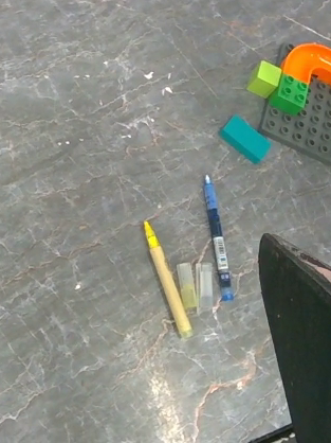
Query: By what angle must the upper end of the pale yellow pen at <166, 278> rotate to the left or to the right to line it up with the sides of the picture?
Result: Turn it 20 degrees to the right
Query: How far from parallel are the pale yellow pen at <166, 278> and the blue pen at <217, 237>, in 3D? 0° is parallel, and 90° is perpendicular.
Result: 13 degrees
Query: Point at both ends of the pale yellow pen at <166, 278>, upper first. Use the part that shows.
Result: <144, 221> and <188, 337>
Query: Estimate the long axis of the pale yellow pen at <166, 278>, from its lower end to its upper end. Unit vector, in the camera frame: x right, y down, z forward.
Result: (-0.35, -0.91, 0.20)
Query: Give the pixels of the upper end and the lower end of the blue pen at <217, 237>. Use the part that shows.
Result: <206, 175> and <228, 300>
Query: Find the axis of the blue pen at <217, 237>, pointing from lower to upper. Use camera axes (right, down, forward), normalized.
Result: (-0.13, -0.96, 0.26)
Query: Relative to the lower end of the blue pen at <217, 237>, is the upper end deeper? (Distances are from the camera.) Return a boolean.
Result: True
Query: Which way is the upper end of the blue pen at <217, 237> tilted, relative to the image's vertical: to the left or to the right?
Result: To the left
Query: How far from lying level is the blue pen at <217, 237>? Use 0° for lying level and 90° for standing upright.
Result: 0 degrees
